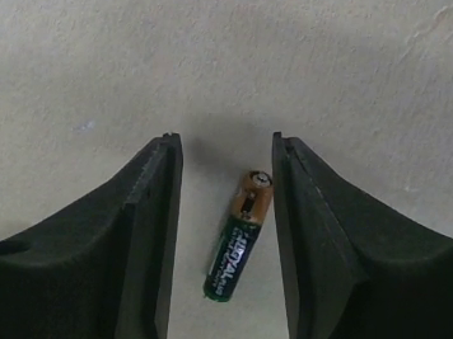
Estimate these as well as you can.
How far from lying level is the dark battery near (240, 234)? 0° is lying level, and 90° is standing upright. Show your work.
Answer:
Ends: upper (263, 172); lower (214, 300)
Axis, lower to upper (right, down, forward): [0.32, -0.86, -0.39]
Up: [-0.03, 0.43, -0.90]
Result: 2 degrees
